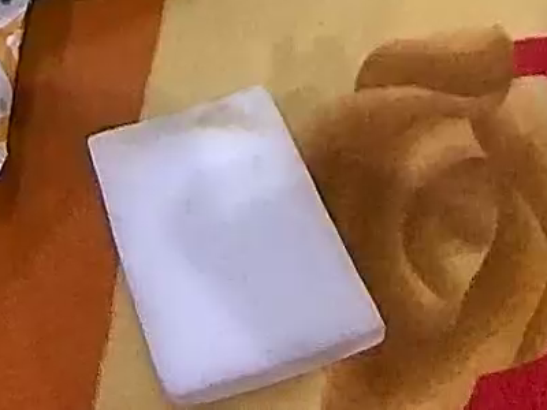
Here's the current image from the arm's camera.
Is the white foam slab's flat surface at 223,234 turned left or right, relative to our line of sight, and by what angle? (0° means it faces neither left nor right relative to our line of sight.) 6° left
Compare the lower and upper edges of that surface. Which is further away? upper
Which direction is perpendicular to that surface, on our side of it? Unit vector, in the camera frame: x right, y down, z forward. (-0.06, -0.36, -0.93)
